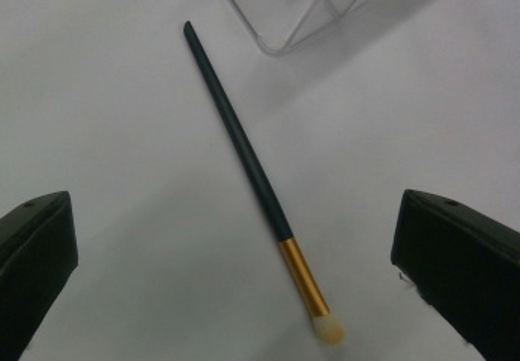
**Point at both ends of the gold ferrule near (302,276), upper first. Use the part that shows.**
(285,240) and (321,316)

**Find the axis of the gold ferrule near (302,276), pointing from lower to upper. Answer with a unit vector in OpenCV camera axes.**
[-0.43, -0.90, -0.02]

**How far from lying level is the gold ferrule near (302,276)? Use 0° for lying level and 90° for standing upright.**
0°

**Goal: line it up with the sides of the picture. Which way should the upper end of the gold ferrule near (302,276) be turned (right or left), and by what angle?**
Turn it 26° right

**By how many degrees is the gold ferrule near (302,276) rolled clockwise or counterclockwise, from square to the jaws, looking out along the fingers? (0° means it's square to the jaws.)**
27° counterclockwise

